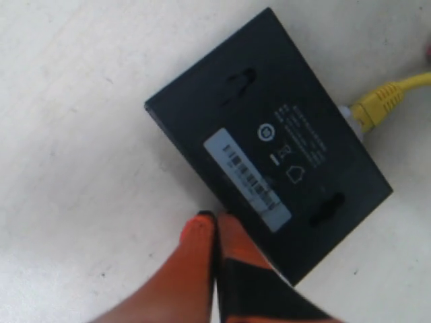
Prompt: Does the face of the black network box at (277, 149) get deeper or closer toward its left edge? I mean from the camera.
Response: Closer

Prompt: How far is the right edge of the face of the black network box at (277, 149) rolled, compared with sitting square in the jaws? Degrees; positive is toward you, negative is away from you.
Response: -12

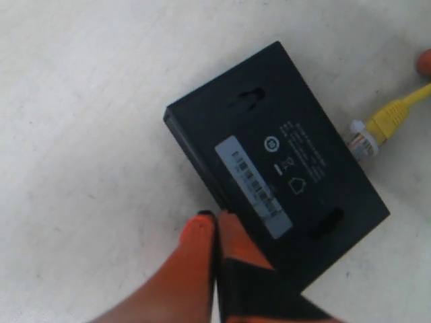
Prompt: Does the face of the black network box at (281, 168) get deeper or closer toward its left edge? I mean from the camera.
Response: Closer

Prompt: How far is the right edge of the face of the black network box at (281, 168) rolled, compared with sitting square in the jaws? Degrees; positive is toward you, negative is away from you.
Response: -14

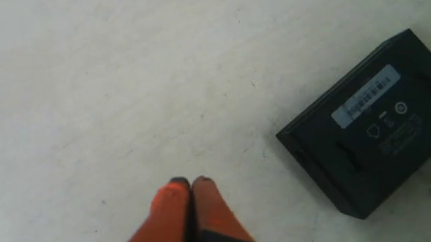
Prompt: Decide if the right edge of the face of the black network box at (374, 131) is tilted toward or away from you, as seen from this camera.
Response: Away

